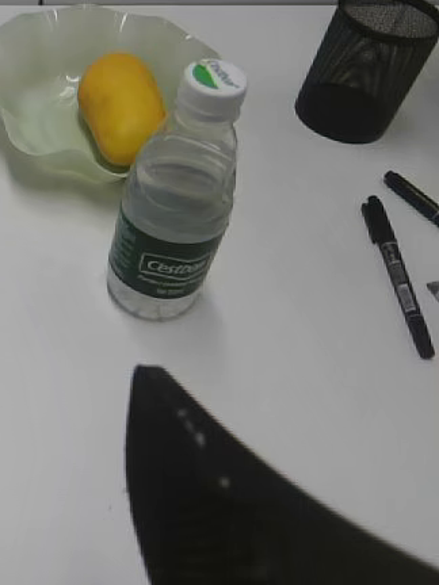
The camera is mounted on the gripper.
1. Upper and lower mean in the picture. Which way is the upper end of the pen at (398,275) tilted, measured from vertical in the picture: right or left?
Left.
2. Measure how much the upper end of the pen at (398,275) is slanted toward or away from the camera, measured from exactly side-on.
Away from the camera by 36°.
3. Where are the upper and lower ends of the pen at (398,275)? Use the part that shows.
(369,197) and (428,358)
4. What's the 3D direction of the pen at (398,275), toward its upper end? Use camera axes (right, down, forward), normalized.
x=-0.10, y=-0.80, z=0.60
